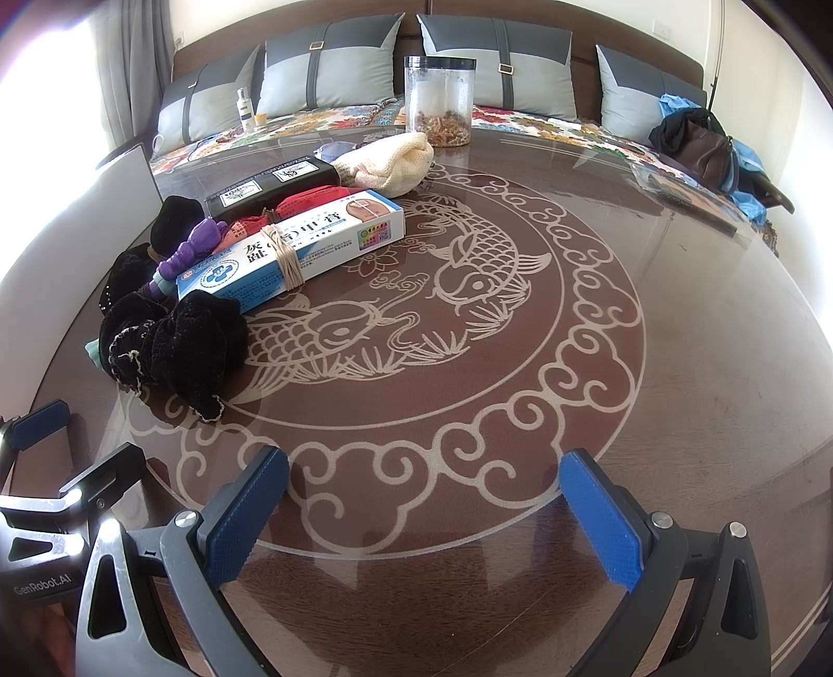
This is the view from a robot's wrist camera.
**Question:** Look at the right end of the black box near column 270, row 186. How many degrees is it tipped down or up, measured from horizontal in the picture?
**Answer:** 24 deg up.

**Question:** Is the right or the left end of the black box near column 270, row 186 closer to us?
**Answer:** Left.

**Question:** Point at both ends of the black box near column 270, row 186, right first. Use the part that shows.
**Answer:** column 334, row 161 and column 209, row 216

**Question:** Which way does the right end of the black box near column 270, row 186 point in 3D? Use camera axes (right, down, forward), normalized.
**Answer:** (0.76, -0.51, 0.40)

